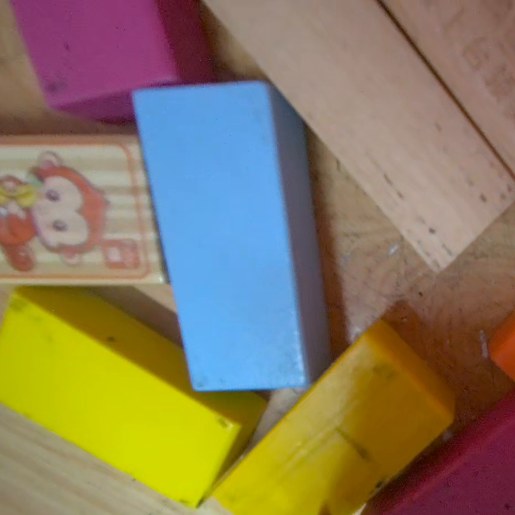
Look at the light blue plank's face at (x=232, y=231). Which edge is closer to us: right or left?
right

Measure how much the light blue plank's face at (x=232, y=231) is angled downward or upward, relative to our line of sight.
4 degrees down

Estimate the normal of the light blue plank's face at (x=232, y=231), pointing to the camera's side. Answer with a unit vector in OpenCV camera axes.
x=-0.47, y=0.11, z=-0.88

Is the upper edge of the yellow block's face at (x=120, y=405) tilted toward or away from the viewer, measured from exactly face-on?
toward

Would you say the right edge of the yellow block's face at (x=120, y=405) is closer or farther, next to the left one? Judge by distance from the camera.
closer

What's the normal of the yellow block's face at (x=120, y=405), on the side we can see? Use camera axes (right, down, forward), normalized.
x=-0.52, y=0.09, z=-0.85

